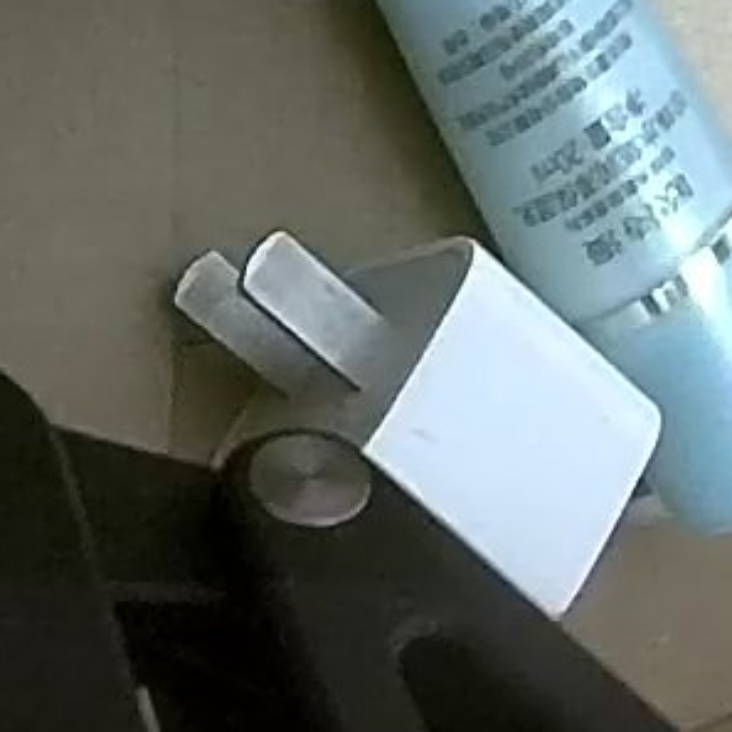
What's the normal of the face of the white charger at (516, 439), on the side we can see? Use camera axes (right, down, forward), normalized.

[0.53, -0.01, -0.85]

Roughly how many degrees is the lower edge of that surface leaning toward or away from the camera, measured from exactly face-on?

2° away from the camera

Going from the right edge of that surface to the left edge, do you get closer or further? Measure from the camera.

closer

